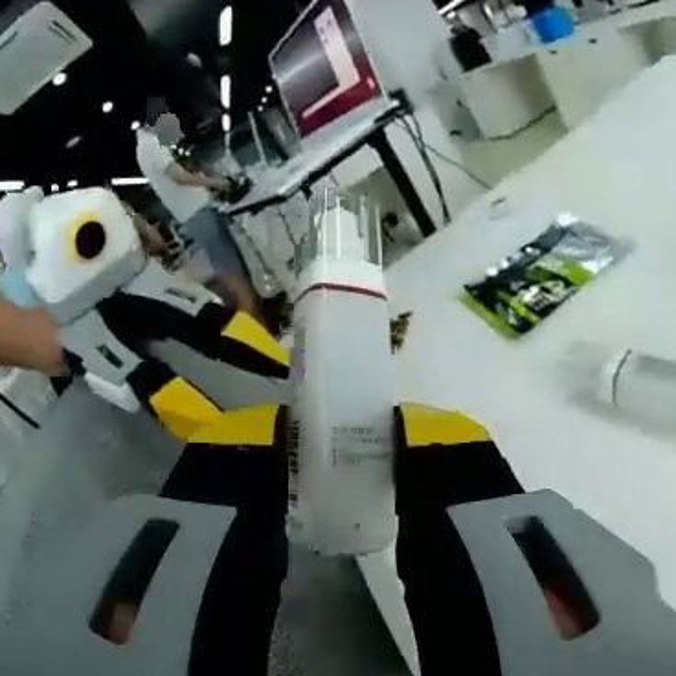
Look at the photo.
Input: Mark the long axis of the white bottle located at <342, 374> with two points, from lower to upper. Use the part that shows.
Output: <340, 554> and <343, 191>
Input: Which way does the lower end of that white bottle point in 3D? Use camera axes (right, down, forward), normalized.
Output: x=-0.01, y=0.96, z=-0.29
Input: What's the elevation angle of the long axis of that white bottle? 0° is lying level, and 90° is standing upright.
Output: 34°
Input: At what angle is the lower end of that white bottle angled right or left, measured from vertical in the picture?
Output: 0°
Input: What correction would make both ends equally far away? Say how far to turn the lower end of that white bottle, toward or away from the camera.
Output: Turn it 15° away from the camera
